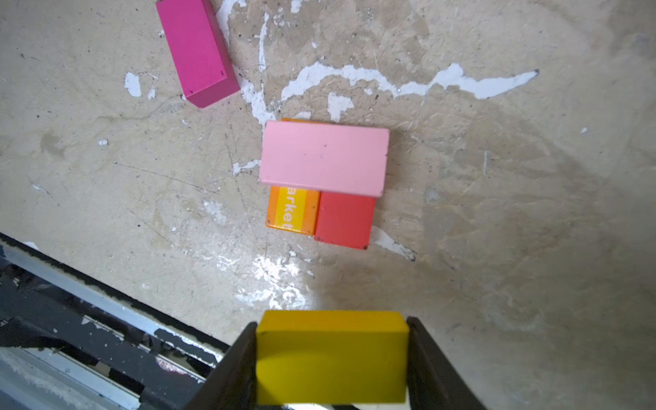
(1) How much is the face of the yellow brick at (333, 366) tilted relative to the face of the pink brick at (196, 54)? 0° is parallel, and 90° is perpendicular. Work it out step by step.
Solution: Normal (right, down, forward): [0.06, 0.04, -1.00]
Other normal: [-0.13, 0.00, -0.99]
Result: 11°
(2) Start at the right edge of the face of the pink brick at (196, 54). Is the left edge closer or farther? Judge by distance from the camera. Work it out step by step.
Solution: Normal (right, down, forward): [-0.13, 0.00, -0.99]
Result: Farther
